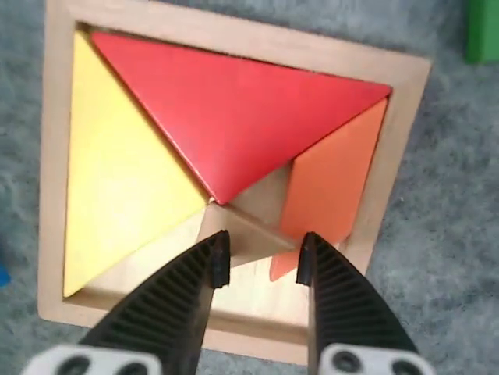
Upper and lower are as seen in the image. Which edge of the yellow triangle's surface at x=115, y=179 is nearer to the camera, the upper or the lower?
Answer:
Upper.
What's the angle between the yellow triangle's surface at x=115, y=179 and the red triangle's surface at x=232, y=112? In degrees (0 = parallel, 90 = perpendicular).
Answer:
2 degrees.
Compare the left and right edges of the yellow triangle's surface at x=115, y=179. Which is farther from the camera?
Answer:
Left.
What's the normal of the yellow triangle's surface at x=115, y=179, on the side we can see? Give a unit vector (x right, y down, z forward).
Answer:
(-0.08, 0.26, -0.96)
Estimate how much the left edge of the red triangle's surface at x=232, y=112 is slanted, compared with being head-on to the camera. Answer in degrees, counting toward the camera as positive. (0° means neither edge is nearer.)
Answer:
-6
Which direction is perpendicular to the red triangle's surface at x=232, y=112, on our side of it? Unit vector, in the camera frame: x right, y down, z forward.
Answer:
(-0.05, 0.26, -0.97)
